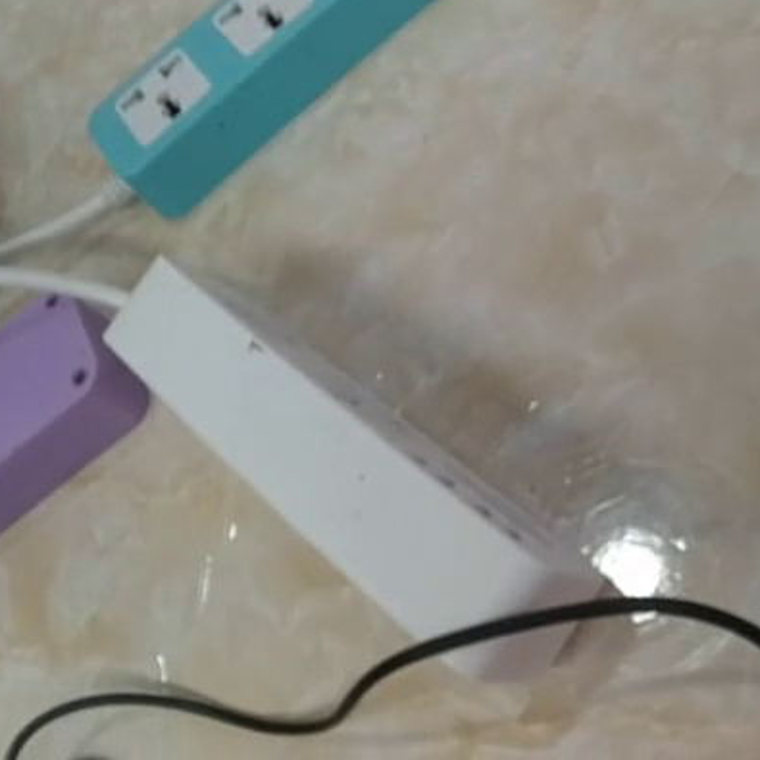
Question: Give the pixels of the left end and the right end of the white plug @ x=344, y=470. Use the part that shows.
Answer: x=131, y=289 and x=562, y=642

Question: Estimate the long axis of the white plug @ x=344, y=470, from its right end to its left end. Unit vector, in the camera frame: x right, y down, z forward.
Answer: x=-0.68, y=-0.50, z=0.54

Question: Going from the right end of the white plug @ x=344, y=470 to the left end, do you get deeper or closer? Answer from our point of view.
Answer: deeper

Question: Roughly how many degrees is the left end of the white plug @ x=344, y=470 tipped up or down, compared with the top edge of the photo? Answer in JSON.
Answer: {"direction": "up", "degrees": 39}

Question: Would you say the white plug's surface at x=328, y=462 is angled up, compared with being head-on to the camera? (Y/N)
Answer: Y

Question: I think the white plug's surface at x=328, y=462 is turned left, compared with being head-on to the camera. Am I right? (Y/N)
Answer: Y

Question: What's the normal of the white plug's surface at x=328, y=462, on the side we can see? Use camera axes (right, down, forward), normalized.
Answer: x=-0.46, y=-0.30, z=-0.83

